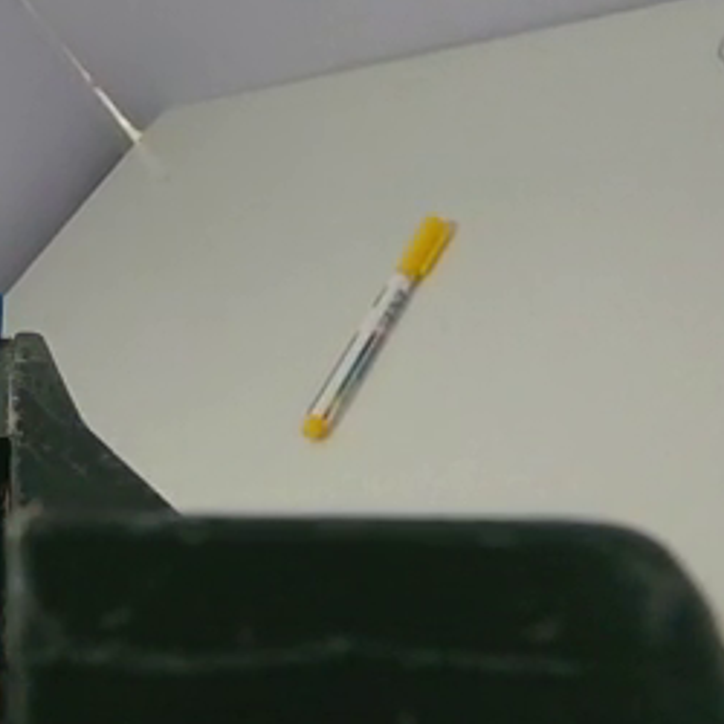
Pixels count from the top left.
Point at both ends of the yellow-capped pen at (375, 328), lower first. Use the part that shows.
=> (308, 436) and (444, 218)
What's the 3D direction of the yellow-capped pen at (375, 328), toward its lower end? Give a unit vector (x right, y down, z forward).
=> [-0.45, 0.74, -0.51]
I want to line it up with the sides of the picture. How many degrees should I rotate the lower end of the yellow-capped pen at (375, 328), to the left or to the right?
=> turn it right by 32°
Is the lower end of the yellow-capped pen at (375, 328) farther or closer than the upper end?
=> closer
